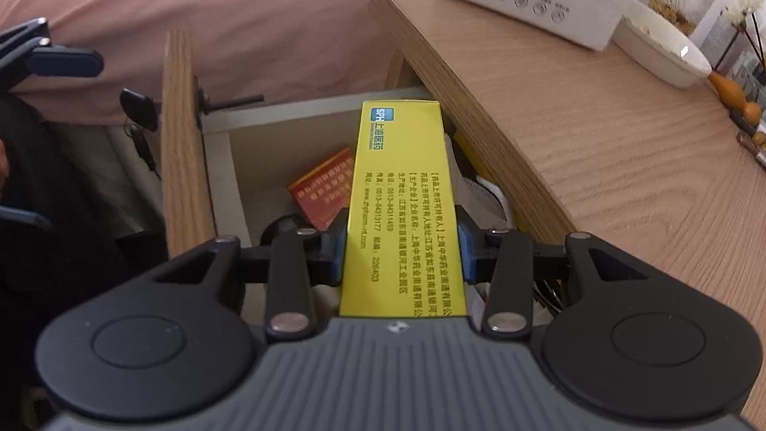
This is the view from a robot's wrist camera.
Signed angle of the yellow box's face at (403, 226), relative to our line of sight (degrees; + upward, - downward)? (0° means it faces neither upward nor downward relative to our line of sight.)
36

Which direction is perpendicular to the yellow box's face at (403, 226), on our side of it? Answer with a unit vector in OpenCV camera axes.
x=-0.02, y=-0.62, z=-0.79

